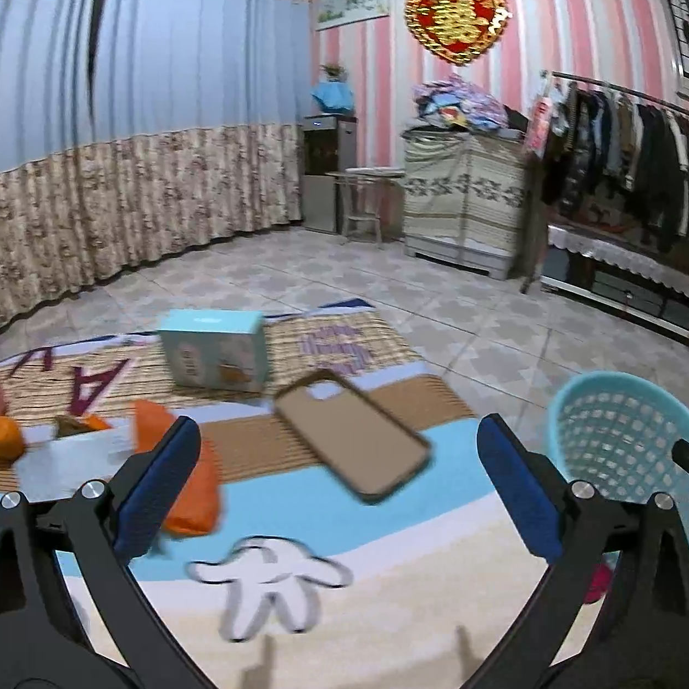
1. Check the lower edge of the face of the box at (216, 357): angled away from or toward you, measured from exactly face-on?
away
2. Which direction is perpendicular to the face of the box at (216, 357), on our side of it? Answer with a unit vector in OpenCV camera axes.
x=-0.06, y=0.47, z=-0.88
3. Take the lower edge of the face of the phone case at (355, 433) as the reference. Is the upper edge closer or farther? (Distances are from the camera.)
farther
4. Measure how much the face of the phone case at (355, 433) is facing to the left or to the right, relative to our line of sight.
0°
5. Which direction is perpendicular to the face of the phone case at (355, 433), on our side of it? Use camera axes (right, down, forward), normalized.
x=-0.02, y=-0.85, z=-0.53
